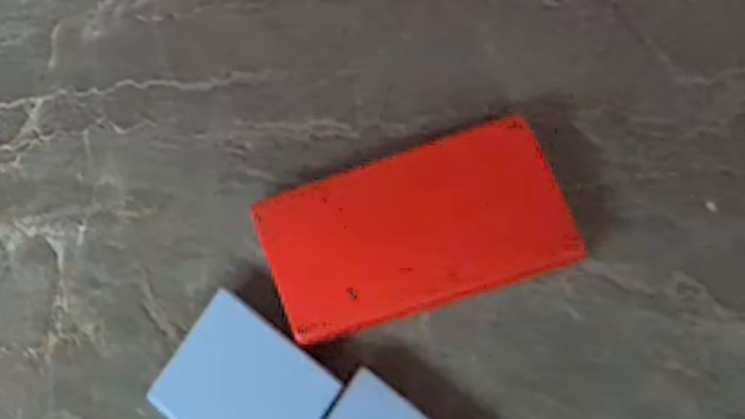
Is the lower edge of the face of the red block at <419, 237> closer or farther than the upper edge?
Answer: closer
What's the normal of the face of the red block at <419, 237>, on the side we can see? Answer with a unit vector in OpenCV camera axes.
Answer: (-0.03, -0.18, -0.98)
